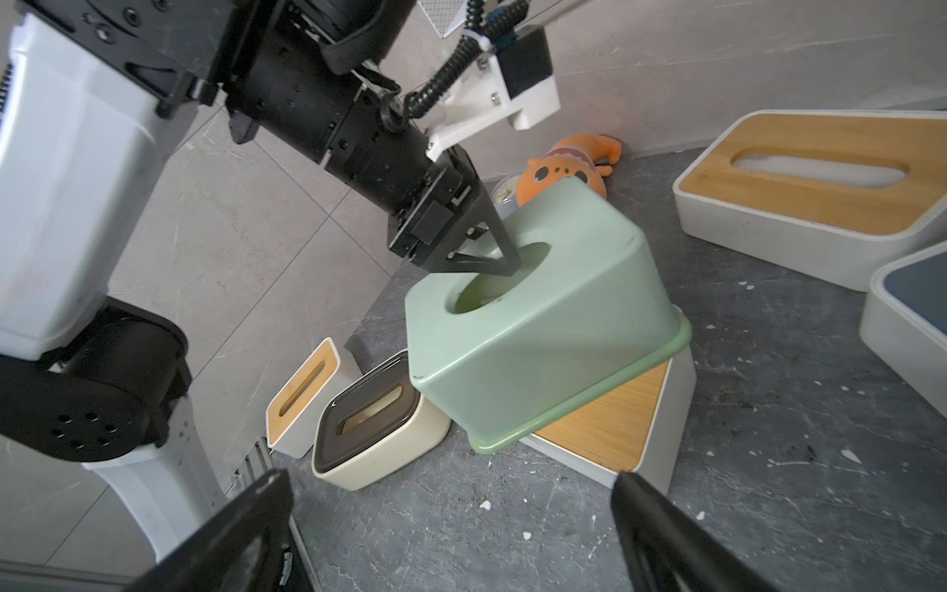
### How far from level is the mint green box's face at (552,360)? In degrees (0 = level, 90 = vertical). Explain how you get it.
Normal (right, down, forward): (0.08, 0.46, -0.88)
Up: (-0.53, -0.59, -0.61)
Result: 77 degrees

